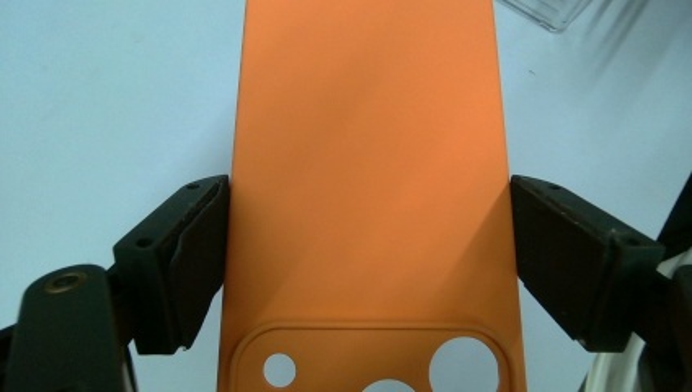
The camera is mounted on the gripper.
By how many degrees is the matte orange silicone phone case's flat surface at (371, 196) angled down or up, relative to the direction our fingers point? up by 28°
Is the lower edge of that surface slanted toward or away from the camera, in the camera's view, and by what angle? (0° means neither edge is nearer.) toward by 10°
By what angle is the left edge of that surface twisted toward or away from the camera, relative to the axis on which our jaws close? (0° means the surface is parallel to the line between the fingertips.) toward by 1°
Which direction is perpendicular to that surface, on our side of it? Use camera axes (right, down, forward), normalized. x=0.02, y=-0.18, z=-0.98
